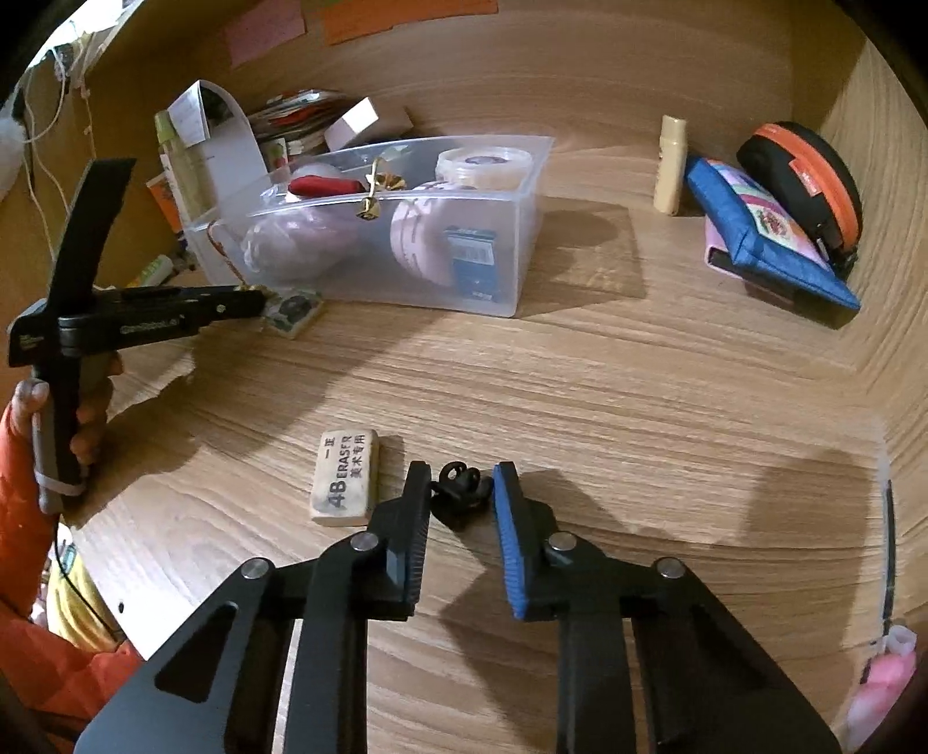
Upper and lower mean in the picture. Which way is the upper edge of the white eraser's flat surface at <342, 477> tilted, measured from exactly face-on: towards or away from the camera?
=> Away from the camera.
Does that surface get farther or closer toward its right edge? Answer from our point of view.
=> Closer.
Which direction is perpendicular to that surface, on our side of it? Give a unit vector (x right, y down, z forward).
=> [-0.09, -0.68, -0.73]
